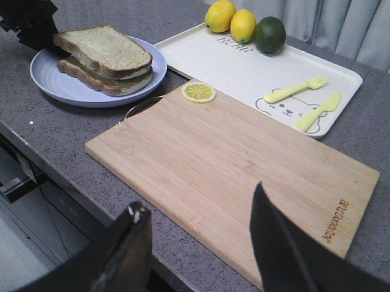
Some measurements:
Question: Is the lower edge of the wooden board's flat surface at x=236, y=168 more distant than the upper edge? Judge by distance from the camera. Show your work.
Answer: Normal (right, down, forward): (0.10, -0.70, -0.71)
Result: No

